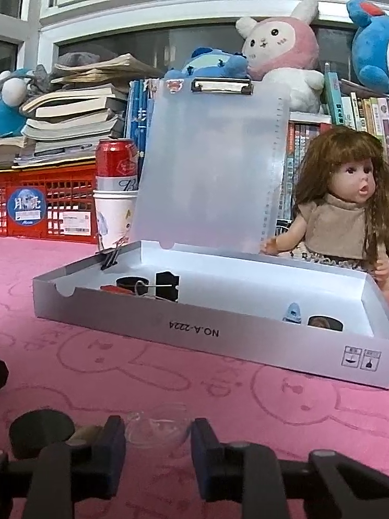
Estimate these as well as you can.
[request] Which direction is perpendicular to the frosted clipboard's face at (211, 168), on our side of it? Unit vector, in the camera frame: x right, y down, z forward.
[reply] (-0.29, -0.14, -0.95)
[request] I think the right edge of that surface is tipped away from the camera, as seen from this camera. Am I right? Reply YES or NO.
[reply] NO
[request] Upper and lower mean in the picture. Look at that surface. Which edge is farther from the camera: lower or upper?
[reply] Upper
